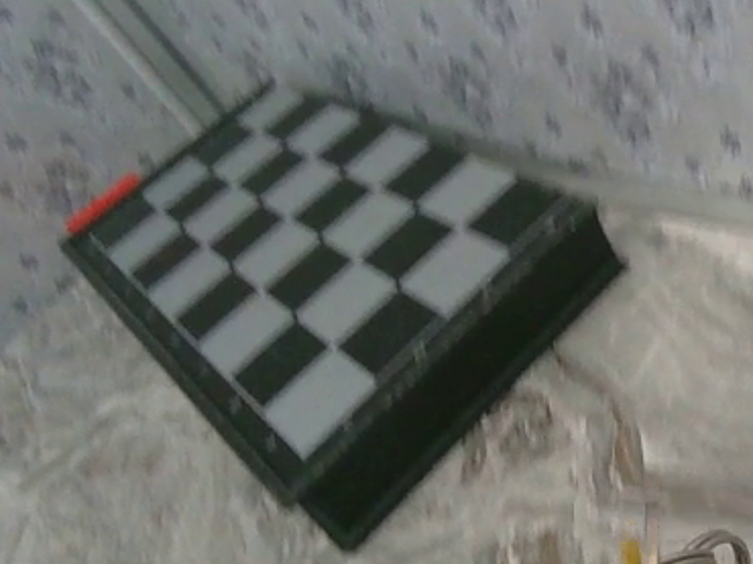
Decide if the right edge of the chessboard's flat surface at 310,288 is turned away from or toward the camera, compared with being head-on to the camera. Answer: Toward the camera.
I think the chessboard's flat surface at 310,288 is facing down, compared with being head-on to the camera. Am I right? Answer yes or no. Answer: No.
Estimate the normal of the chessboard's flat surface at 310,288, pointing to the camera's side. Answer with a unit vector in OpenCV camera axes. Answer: (-0.52, -0.67, -0.53)
